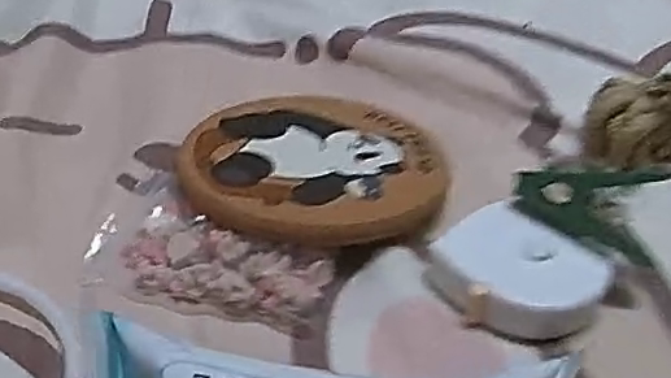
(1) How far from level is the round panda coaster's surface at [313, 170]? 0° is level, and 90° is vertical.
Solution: 8°
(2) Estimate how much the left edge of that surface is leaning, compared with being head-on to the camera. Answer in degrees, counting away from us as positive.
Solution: -6
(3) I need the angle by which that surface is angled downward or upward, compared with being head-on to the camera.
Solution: 59° up
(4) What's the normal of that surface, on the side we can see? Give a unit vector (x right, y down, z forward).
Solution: (0.07, -0.84, -0.53)
